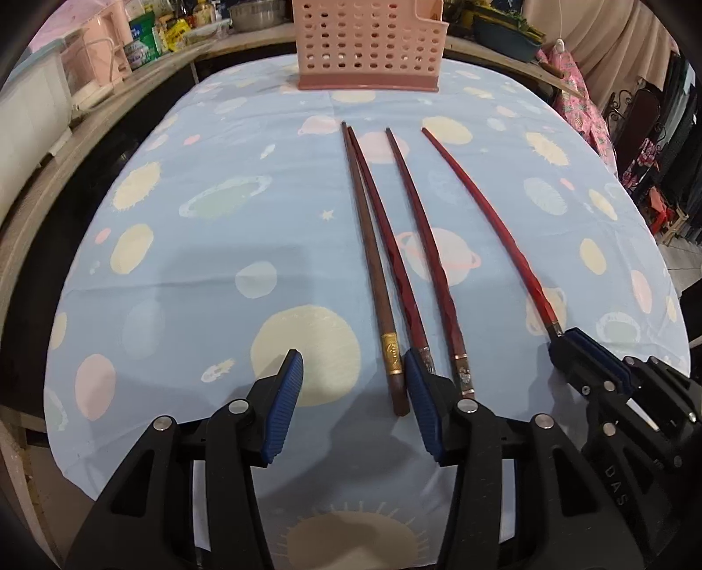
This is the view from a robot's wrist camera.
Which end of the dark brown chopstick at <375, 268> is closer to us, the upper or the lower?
lower
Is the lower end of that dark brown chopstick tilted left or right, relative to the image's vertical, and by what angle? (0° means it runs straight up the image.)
right by 11 degrees
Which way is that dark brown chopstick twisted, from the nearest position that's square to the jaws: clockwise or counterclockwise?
counterclockwise
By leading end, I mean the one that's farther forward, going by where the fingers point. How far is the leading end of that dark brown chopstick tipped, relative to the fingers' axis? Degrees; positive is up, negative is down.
47
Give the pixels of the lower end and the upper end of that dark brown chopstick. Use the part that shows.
<401, 416> and <343, 122>
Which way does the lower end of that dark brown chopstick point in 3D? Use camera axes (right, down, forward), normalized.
[0.12, 0.88, -0.46]
